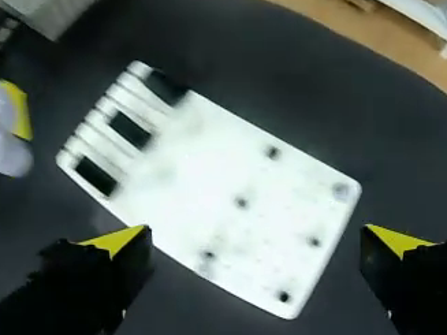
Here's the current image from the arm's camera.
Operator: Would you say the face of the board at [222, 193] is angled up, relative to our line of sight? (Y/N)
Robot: Y
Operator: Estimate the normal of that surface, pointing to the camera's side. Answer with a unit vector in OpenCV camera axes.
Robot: x=-0.03, y=-0.28, z=-0.96
